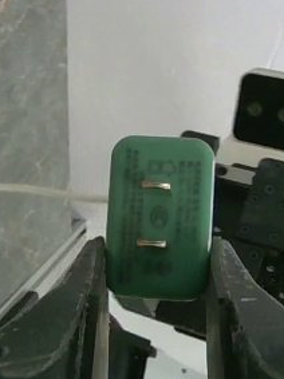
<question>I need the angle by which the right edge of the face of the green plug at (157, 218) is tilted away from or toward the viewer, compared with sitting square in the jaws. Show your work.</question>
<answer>Normal (right, down, forward): (-0.11, -0.06, -0.99)
Line between the fingertips: (1.00, -0.01, -0.05)
Result: 3 degrees toward</answer>
